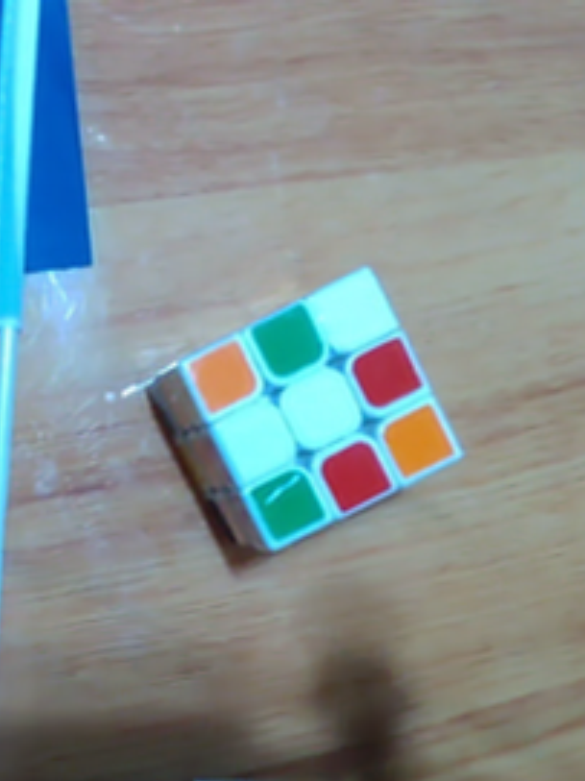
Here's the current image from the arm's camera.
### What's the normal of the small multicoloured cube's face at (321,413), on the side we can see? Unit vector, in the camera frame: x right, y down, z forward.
(0.21, -0.07, -0.97)

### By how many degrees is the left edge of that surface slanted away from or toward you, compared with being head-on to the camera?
13° toward me.

